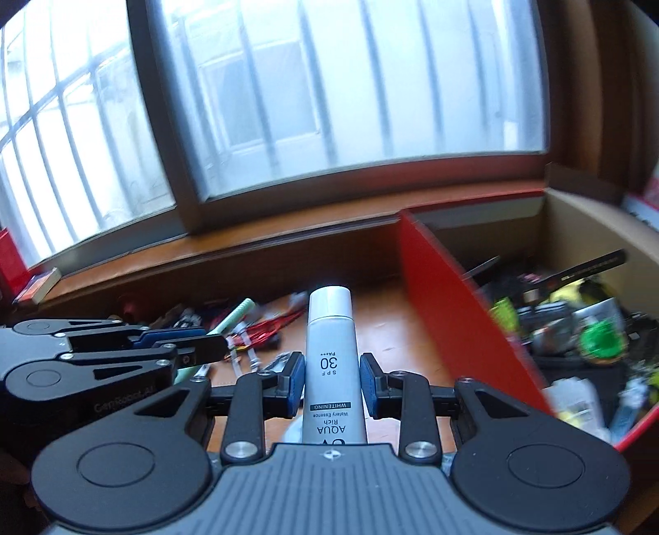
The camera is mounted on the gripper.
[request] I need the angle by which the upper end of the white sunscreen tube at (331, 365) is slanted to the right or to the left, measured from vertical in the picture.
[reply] 2° left
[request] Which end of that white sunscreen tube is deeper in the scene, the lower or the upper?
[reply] upper
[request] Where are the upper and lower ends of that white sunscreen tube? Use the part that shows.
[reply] (329, 286) and (334, 444)
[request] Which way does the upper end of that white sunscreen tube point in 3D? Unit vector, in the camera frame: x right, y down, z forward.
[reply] [-0.02, -0.60, 0.80]
